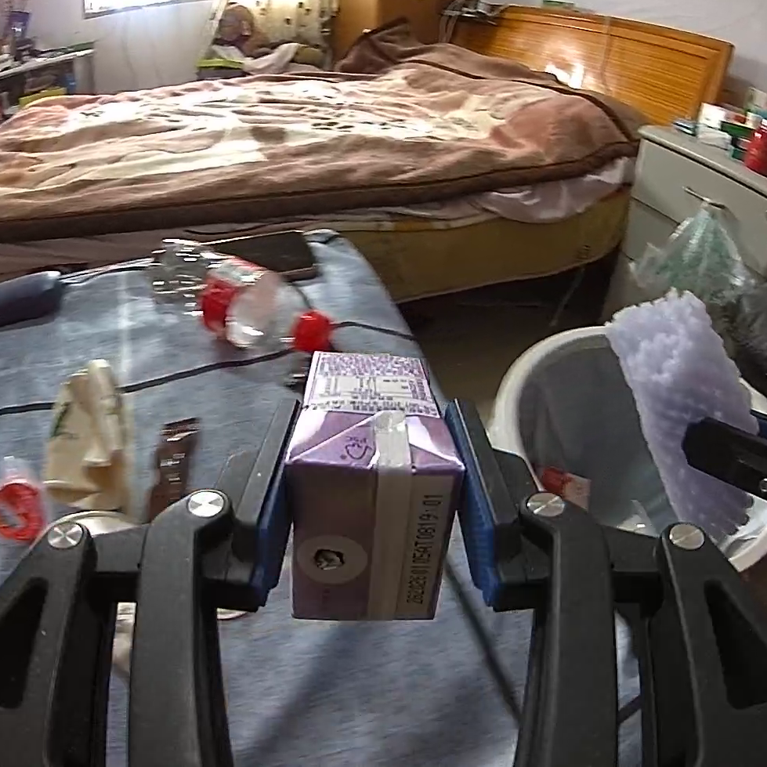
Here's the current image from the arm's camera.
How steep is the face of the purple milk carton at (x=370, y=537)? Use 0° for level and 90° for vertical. 66 degrees
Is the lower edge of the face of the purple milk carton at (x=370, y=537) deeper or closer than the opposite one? deeper
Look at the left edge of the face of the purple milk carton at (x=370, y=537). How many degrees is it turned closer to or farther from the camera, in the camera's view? 1 degree closer
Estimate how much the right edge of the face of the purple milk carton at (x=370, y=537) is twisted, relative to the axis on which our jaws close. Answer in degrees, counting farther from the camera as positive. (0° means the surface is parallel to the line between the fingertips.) 0
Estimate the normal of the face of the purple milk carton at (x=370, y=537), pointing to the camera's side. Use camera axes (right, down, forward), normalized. x=0.04, y=0.33, z=-0.94
